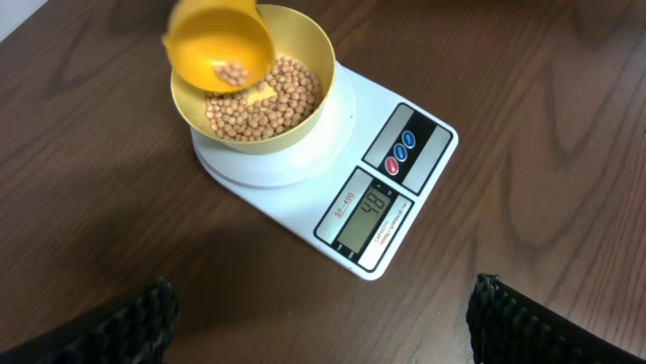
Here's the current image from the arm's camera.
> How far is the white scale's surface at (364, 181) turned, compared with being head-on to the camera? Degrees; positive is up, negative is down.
18
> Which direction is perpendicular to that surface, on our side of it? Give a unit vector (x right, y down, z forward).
(0.03, -0.30, -0.95)
